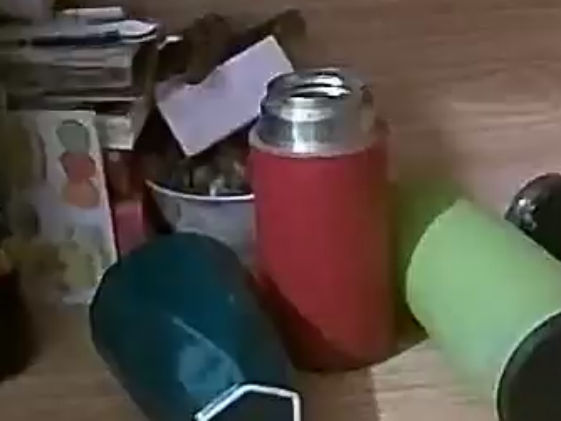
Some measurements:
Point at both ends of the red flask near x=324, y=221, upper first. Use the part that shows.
x=313, y=71 and x=336, y=370

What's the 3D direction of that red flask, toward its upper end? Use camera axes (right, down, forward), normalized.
[-0.08, -0.94, -0.34]

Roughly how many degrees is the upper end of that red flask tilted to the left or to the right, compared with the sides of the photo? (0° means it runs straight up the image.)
4° to the left.

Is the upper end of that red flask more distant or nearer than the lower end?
Nearer.

